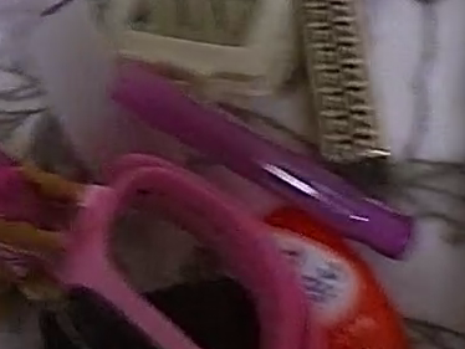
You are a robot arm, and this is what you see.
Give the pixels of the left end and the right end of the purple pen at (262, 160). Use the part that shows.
(115, 74) and (410, 244)

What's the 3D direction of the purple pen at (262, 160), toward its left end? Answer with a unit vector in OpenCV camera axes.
(-0.87, -0.50, 0.01)

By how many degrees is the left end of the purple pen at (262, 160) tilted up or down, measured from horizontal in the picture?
Up by 30 deg

